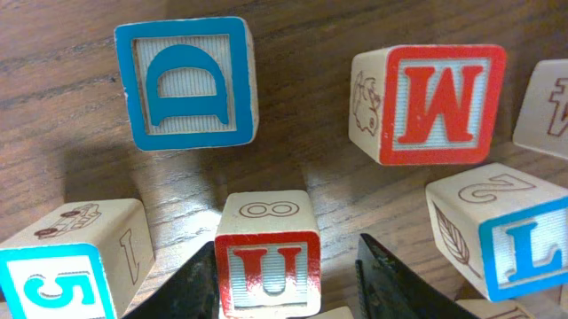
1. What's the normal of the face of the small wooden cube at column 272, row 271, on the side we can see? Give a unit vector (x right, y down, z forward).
[0.03, 0.20, -0.98]
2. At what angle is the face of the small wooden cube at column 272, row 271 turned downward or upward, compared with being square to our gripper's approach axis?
13° upward.
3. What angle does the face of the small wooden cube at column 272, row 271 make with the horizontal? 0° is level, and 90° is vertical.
4°.
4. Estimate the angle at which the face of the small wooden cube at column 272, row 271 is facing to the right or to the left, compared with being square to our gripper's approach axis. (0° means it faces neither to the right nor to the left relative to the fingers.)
2° to the right.
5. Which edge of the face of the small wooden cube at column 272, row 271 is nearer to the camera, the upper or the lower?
The upper edge.
